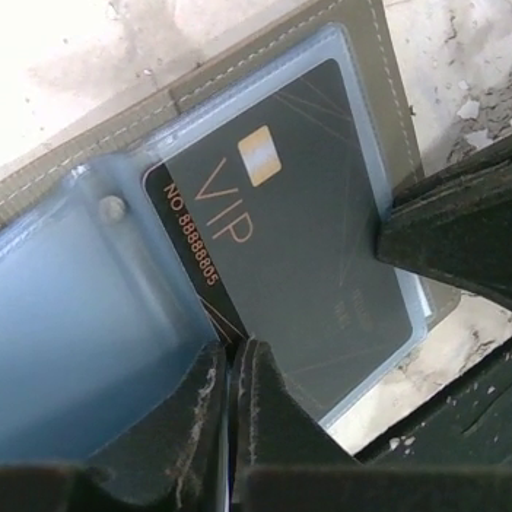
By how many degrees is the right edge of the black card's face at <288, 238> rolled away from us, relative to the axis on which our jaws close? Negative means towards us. 35
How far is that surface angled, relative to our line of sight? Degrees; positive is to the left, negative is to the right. -38
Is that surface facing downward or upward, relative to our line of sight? Down
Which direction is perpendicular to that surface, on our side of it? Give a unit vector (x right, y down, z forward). (0.57, 0.19, -0.80)
